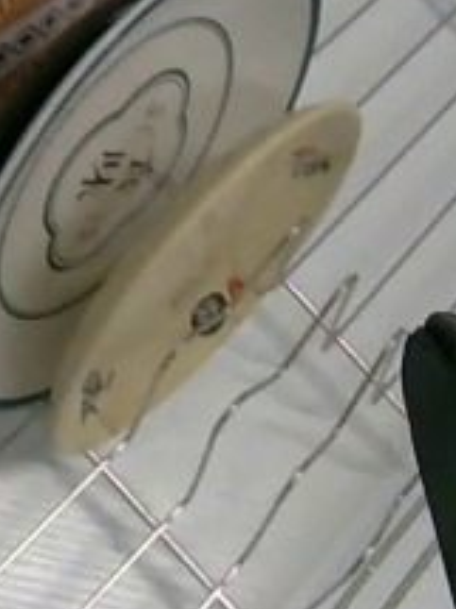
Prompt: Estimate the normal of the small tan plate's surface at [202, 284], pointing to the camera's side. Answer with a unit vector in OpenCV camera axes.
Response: (0.70, 0.62, -0.37)

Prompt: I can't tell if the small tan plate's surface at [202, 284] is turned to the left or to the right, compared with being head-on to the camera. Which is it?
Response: right

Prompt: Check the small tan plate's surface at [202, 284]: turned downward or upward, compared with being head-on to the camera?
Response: down

